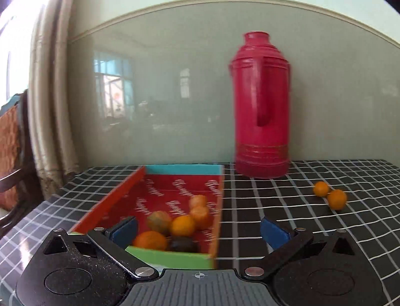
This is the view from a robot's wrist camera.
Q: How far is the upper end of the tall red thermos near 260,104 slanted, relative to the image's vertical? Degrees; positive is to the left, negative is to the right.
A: 1
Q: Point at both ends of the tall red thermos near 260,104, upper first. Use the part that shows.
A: 255,31 and 258,179
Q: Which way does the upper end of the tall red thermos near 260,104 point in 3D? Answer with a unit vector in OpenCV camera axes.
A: (-0.07, -0.95, -0.29)
